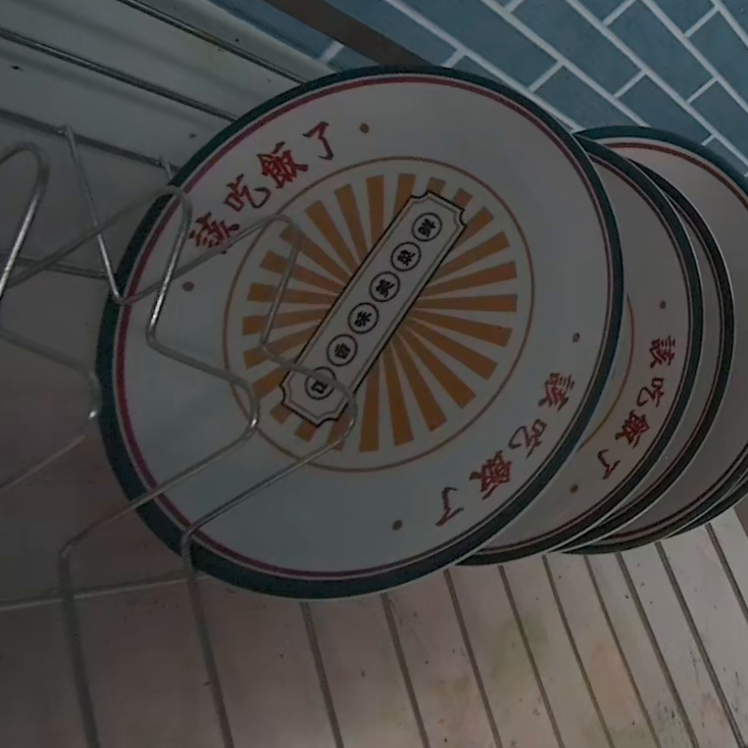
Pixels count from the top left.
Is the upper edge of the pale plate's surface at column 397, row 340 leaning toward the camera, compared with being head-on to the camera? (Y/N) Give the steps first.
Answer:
Normal (right, down, forward): (-0.53, -0.26, -0.81)
Result: N
